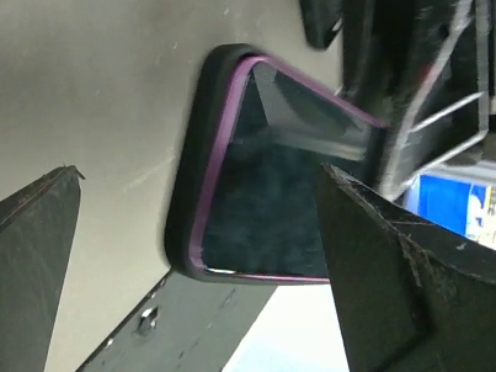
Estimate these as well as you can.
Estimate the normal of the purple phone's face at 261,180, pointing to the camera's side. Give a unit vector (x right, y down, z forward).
[0.77, 0.16, -0.62]
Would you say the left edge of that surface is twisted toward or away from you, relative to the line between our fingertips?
toward
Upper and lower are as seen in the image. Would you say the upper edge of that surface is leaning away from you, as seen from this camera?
no
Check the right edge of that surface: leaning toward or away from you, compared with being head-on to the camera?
away
